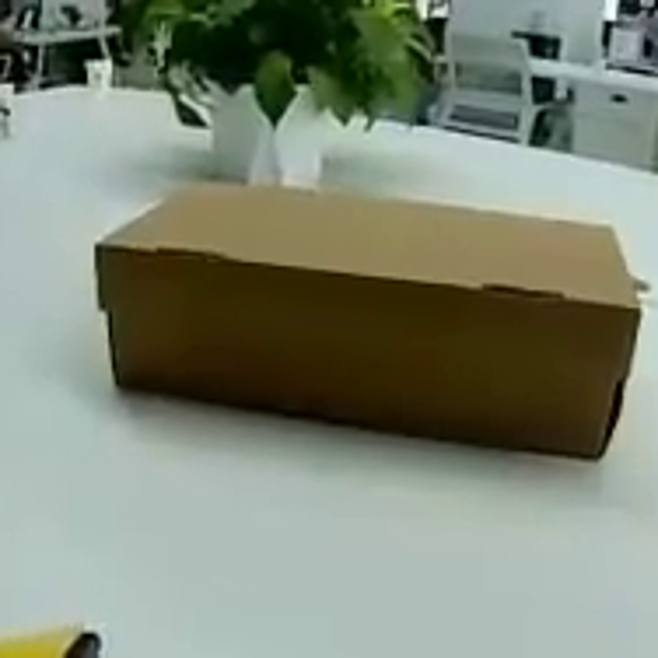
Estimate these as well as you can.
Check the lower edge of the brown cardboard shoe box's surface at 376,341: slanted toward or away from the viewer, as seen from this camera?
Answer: Away from the viewer
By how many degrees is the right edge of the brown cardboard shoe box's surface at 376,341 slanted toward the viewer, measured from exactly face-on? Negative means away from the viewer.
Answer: 13
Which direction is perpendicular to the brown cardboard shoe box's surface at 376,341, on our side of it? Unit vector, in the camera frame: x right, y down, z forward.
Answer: (-0.26, 0.43, -0.86)
